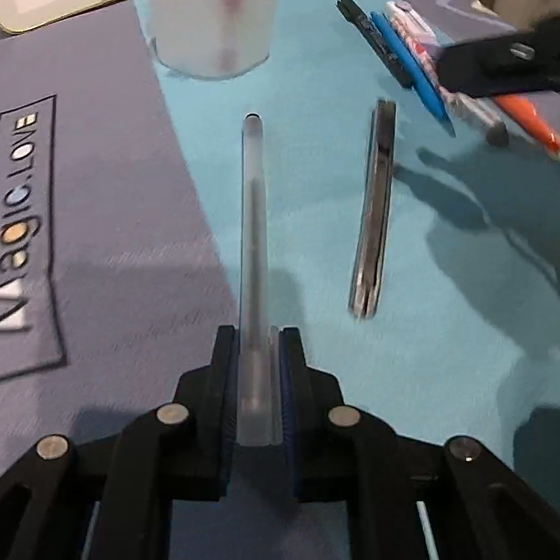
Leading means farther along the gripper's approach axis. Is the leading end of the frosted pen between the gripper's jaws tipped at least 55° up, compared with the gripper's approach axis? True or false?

False

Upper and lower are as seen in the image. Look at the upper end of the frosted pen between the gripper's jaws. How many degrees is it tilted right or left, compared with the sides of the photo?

1° left

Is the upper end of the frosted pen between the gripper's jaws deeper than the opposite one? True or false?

True

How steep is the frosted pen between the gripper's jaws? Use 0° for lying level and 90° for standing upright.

1°

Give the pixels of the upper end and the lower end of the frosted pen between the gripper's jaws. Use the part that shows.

(x=252, y=114) and (x=257, y=446)

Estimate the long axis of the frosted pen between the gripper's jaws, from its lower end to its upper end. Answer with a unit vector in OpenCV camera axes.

(-0.05, -0.89, 0.45)

